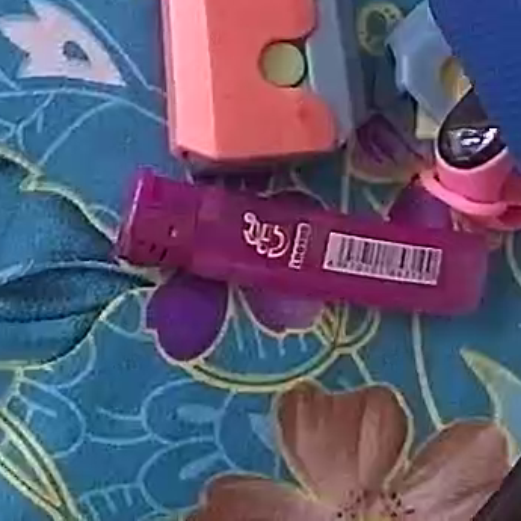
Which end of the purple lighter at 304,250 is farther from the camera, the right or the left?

Right

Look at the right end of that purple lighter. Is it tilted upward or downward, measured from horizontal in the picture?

Down

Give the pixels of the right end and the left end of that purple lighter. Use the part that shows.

486,278 and 124,206

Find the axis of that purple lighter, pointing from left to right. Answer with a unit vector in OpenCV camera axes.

(0.93, 0.25, 0.27)

